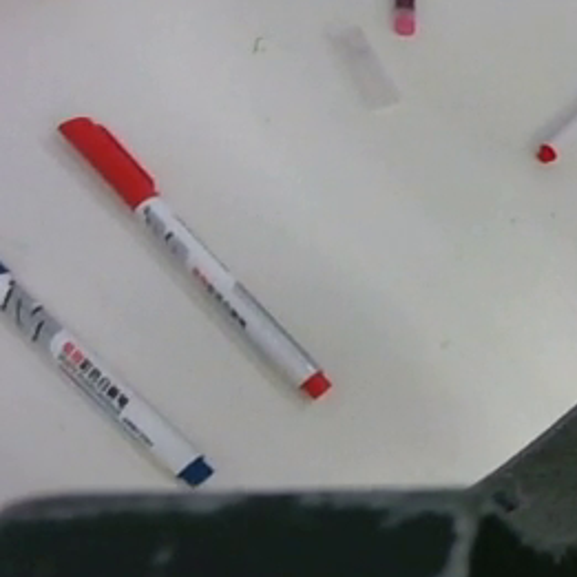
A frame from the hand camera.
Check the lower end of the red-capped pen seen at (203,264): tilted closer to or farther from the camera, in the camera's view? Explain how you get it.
Ends: lower (321,395); upper (71,118)
Axis, upper to lower (right, down, forward): [0.62, 0.76, -0.19]
Result: Closer.
